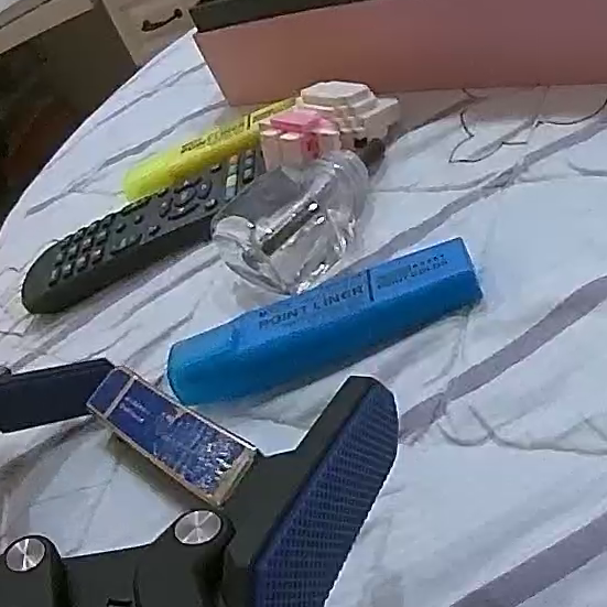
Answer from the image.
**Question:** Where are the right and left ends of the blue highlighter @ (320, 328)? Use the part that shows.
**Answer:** (472, 266) and (170, 390)

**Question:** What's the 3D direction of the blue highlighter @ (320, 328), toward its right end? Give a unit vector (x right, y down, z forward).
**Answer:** x=0.90, y=-0.37, z=-0.25

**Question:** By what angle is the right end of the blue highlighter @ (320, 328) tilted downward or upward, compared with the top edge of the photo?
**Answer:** 22° up

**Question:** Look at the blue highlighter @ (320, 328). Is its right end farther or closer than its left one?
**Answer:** Closer

